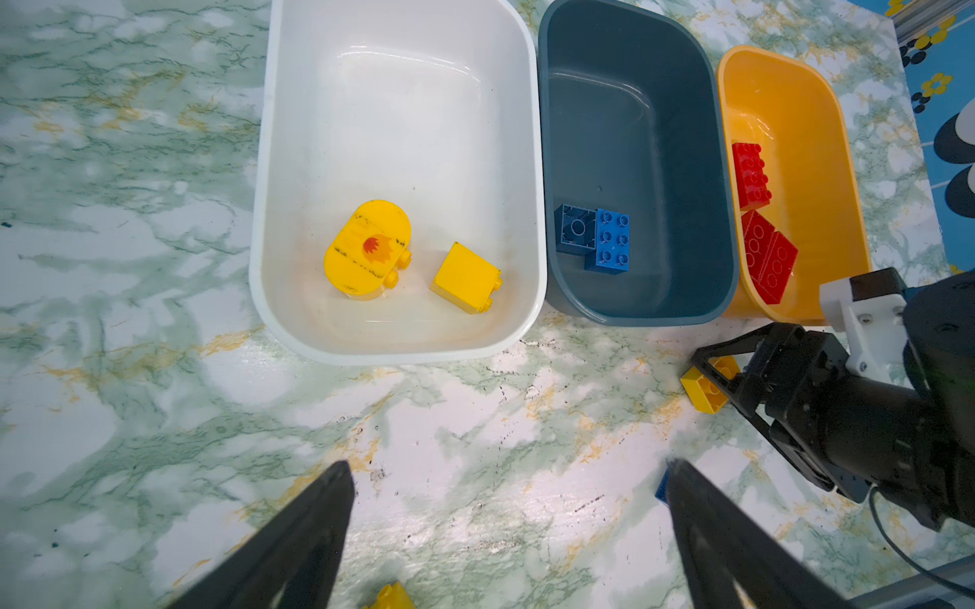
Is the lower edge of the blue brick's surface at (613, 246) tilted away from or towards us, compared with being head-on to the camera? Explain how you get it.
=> Normal (right, down, forward): [0.23, -0.10, -0.97]
Result: Towards
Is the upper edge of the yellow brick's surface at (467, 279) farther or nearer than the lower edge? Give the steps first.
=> Normal (right, down, forward): [0.23, -0.10, -0.97]
Result: Farther
